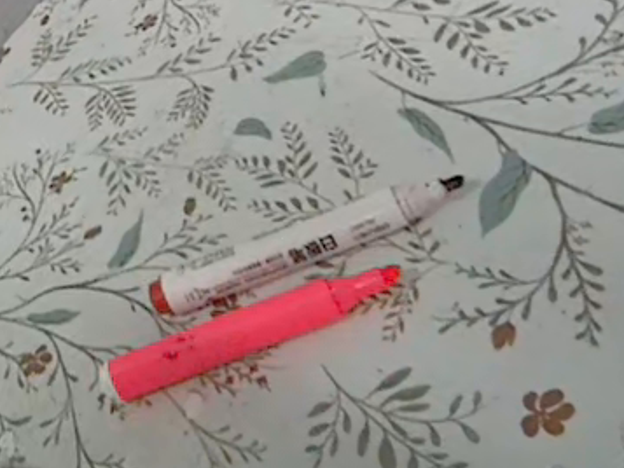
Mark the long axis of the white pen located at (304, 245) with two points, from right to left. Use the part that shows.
(465, 181) and (152, 305)
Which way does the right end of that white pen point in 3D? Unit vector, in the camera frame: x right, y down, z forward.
x=0.91, y=-0.39, z=-0.13
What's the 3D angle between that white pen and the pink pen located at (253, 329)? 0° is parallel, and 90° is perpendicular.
2°.
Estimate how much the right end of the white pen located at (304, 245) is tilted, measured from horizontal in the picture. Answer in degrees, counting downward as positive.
-22
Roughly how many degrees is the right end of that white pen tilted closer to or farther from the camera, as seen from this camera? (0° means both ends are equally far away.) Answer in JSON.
{"direction": "closer", "degrees": 8}
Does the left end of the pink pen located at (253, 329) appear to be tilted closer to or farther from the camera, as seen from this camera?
Farther.
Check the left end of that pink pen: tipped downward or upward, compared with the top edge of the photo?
Down.
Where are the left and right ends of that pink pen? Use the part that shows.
(109, 384) and (402, 273)
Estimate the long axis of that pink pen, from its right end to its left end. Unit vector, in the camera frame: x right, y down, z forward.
x=-0.92, y=0.39, z=0.09
